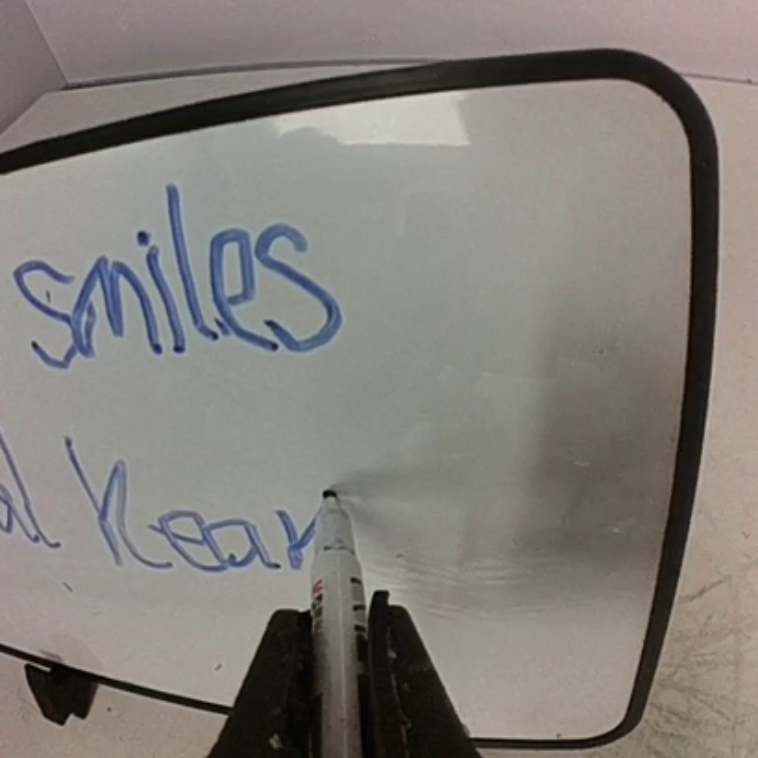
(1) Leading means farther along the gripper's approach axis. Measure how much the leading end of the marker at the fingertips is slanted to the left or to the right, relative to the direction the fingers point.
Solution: 0°
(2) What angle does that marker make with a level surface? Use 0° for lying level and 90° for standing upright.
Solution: 44°
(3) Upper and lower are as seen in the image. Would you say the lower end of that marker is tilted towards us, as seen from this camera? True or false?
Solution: true
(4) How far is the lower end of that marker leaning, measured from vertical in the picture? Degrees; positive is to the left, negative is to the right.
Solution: -1
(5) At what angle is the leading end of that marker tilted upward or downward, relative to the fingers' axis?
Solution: 23° down
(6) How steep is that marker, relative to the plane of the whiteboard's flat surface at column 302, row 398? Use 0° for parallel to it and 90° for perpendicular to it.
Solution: 65°
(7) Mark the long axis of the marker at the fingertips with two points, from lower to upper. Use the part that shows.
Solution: column 339, row 757 and column 336, row 490
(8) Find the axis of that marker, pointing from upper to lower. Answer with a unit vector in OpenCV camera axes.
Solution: [0.07, 0.14, -0.99]
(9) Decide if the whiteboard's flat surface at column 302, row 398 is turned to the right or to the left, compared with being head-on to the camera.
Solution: left
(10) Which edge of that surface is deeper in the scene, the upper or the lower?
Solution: lower
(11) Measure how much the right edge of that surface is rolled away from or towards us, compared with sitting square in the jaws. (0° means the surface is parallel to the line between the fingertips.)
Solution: 16° towards
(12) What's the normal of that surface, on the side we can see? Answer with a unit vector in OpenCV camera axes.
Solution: [-0.21, 0.44, -0.87]
